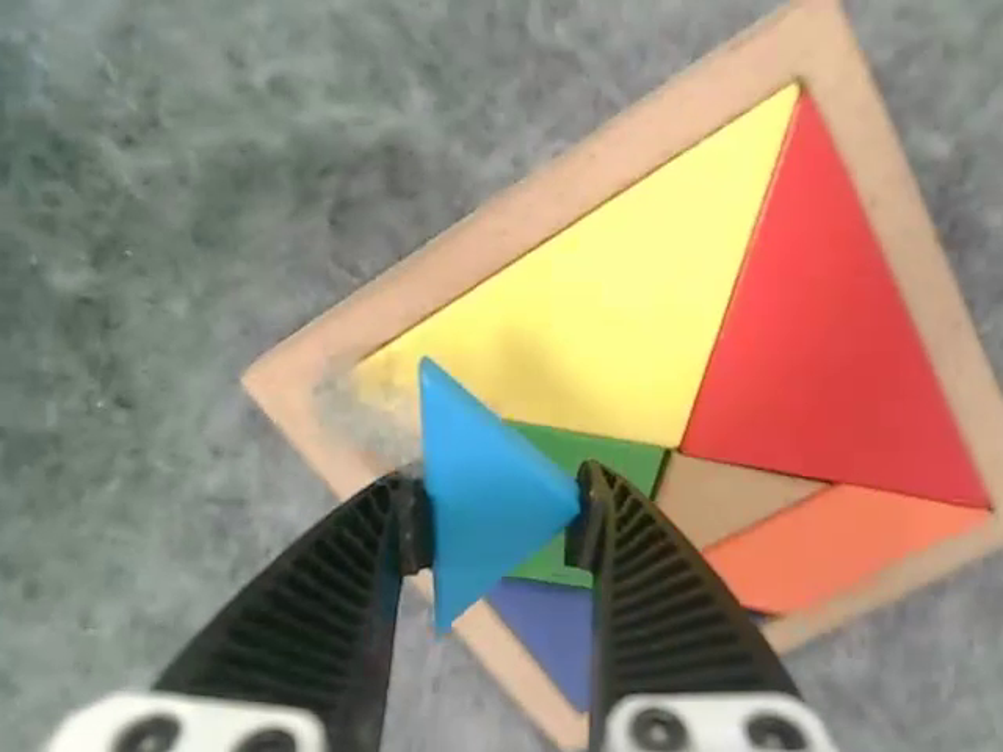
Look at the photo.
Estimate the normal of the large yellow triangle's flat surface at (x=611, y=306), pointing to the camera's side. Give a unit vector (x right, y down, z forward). [0.03, 0.37, -0.93]
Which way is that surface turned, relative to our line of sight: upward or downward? Down.
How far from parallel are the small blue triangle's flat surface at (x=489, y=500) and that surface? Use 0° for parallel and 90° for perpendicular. 8 degrees.
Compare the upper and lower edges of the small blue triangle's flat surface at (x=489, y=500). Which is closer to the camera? Upper.
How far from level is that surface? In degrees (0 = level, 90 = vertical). 9 degrees.
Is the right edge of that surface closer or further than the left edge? Closer.
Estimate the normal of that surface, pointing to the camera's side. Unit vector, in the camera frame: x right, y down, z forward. [-0.11, 0.32, -0.94]
